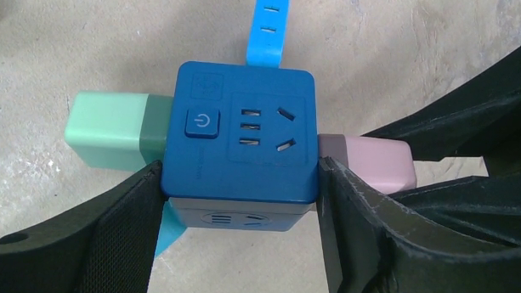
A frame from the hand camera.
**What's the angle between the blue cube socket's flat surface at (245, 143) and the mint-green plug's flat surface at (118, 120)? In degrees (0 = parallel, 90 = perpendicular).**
4°

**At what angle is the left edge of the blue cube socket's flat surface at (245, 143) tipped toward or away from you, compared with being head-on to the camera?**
toward by 2°

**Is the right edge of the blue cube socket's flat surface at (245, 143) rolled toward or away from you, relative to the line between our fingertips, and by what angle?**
away by 5°

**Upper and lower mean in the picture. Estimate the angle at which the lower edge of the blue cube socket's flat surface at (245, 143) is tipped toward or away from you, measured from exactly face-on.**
toward by 20°

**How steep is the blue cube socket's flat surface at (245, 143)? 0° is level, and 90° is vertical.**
32°

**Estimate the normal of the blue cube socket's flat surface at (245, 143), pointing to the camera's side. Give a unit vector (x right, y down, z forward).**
(0.08, -0.33, -0.94)

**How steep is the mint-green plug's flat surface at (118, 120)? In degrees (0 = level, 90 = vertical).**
34°

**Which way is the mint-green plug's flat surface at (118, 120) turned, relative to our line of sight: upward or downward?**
up

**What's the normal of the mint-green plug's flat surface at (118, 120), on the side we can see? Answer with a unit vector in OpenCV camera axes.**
(0.02, -0.34, -0.94)

